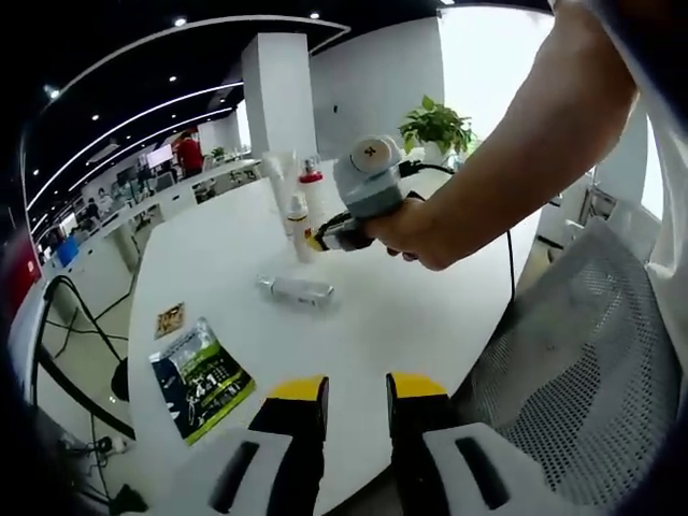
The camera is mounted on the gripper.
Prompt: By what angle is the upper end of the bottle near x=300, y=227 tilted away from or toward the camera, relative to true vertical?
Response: 0°

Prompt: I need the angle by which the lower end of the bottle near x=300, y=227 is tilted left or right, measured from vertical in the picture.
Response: Right by 8°

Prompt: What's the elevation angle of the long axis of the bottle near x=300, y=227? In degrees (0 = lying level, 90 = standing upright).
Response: 87°

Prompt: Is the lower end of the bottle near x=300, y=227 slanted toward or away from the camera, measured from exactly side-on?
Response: Away from the camera

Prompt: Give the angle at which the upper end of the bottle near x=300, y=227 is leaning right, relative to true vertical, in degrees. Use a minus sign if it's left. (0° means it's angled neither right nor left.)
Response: 3

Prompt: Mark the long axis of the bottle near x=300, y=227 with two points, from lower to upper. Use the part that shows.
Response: x=305, y=263 and x=295, y=192

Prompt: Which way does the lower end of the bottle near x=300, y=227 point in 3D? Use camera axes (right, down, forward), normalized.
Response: [0.04, 0.85, 0.53]

